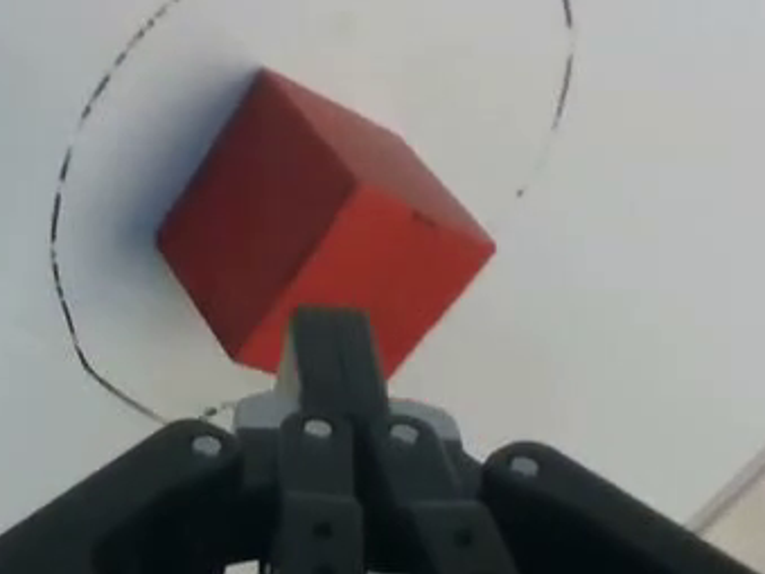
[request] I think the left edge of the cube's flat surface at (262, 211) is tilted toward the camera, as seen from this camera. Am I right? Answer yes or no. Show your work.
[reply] Normal (right, down, forward): [-0.72, -0.22, -0.65]
Result: No.
